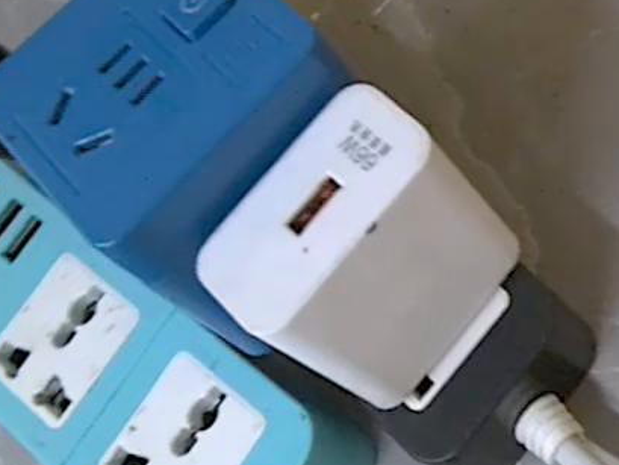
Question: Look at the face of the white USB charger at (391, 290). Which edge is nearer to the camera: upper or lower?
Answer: Upper

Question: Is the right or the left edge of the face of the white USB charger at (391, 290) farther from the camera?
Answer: Right

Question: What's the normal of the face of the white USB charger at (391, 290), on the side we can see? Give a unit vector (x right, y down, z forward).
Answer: [0.46, 0.52, -0.72]

